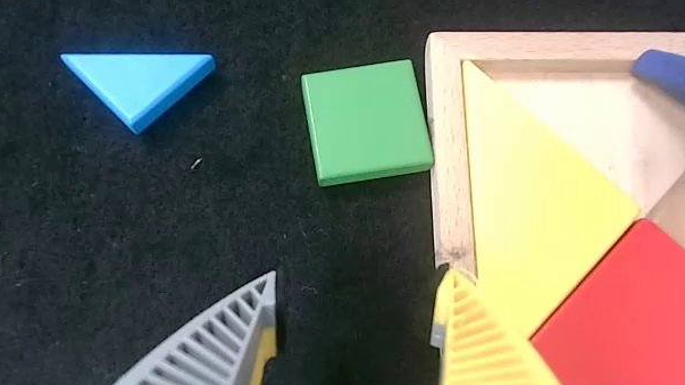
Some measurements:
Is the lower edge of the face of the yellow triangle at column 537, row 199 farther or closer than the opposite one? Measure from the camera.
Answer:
closer
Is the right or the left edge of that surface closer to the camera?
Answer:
left
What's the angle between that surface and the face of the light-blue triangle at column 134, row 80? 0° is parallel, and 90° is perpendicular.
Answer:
3°
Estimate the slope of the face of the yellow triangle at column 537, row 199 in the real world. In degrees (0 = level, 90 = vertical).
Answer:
1°
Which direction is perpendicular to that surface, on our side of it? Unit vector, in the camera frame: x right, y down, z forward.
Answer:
x=0.08, y=-0.27, z=-0.96
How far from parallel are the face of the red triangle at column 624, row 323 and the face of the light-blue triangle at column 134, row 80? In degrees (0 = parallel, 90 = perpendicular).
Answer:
5°
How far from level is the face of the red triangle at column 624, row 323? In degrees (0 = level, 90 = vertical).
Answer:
2°
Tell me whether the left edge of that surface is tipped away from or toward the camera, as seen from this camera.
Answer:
toward
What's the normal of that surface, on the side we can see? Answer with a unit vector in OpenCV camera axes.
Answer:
x=0.08, y=-0.24, z=-0.97
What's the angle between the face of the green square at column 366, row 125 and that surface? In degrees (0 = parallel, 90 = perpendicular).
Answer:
2°
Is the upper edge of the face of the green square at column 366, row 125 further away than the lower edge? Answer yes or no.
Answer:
yes
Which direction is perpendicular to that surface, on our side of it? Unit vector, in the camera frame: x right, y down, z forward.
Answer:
x=0.07, y=-0.26, z=-0.96
